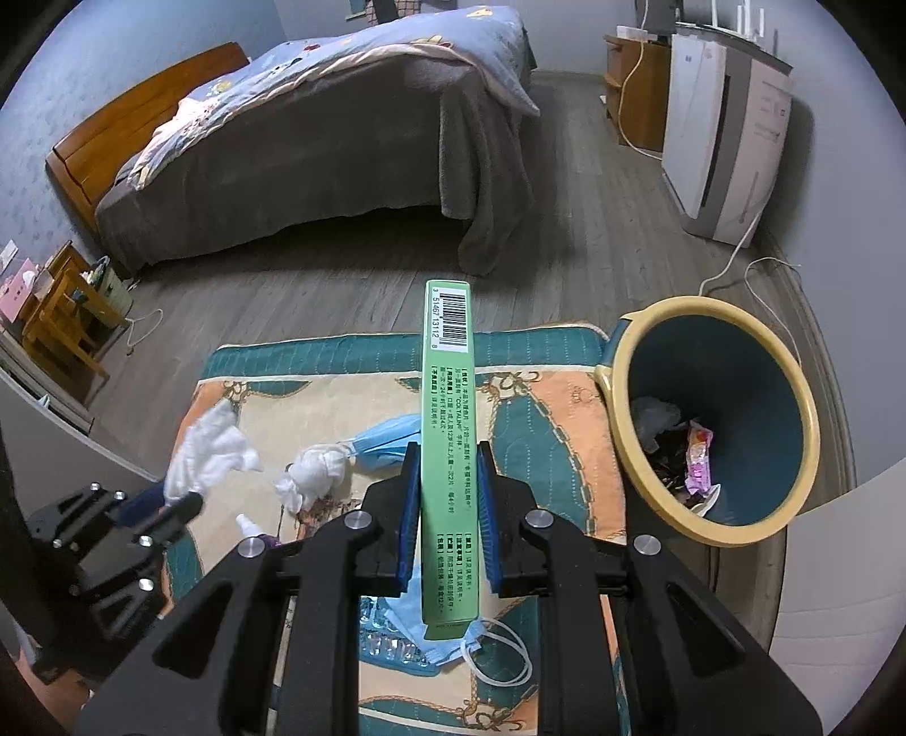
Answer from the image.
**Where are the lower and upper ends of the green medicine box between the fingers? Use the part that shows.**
(451, 639) and (448, 280)

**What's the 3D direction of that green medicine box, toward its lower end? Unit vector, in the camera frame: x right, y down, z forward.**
x=0.01, y=0.89, z=-0.46

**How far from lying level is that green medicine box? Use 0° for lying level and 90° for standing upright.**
6 degrees

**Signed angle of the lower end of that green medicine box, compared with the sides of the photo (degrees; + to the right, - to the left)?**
1

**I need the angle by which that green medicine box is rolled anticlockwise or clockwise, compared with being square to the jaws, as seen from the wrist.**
anticlockwise by 1 degree

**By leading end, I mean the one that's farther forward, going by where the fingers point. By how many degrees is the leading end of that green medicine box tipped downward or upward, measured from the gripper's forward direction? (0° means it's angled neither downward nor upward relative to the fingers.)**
up by 48 degrees

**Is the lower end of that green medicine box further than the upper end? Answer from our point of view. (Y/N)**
N

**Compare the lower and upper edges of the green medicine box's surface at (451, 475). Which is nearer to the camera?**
lower

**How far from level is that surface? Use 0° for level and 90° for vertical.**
19 degrees

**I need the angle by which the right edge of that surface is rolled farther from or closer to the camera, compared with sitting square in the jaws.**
farther by 9 degrees

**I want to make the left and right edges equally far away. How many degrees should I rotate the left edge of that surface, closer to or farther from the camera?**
turn it farther from the camera by 10 degrees

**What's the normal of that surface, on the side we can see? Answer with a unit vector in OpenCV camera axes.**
x=0.18, y=-0.46, z=-0.87

